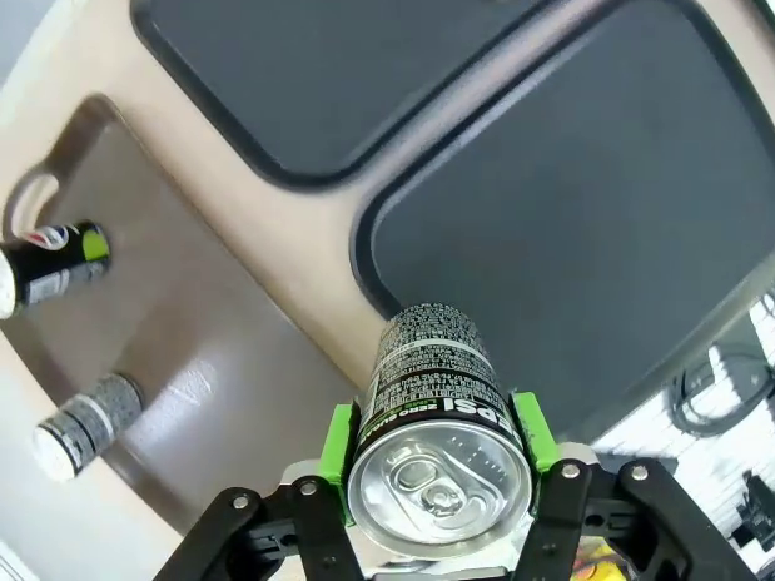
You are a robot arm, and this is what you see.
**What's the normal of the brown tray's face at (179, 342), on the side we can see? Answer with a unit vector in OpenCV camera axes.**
[-0.09, 0.28, -0.95]

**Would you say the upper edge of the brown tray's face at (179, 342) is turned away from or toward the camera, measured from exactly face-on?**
Toward the camera

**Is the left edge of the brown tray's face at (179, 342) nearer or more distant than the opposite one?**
More distant

